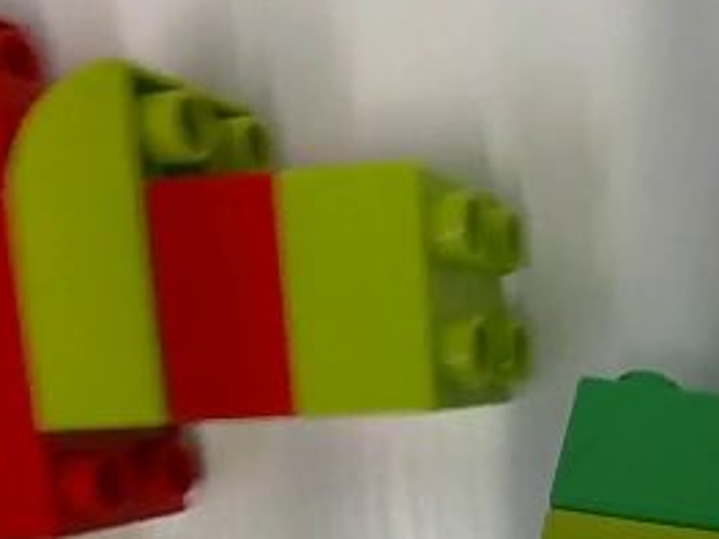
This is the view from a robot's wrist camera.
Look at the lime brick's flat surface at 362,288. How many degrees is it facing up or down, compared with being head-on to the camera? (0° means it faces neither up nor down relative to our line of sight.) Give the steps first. Normal (right, down, forward): (-0.42, -0.09, -0.90)
Result: 5° up
